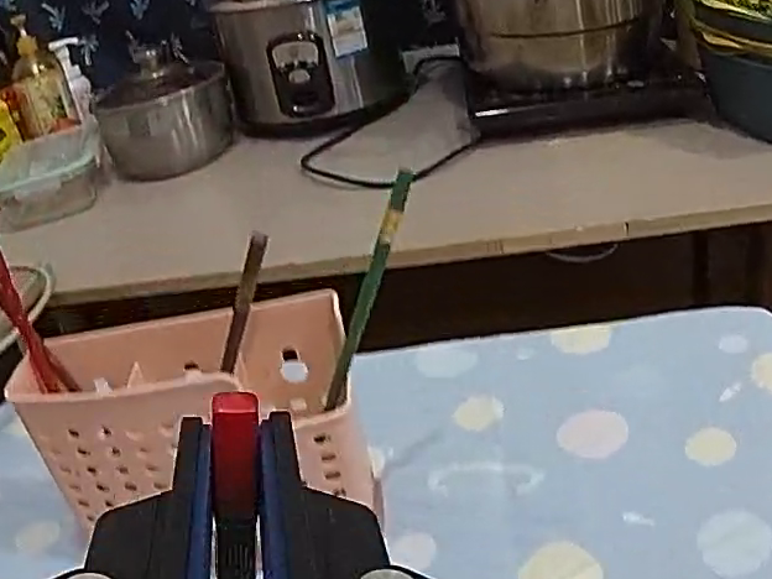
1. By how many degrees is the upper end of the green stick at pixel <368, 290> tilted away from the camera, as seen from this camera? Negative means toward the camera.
-16
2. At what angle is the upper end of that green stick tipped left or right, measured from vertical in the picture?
18 degrees right
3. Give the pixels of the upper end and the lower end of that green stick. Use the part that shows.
<407, 169> and <328, 411>
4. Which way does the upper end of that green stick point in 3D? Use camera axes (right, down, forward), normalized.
x=0.30, y=-0.92, z=-0.25
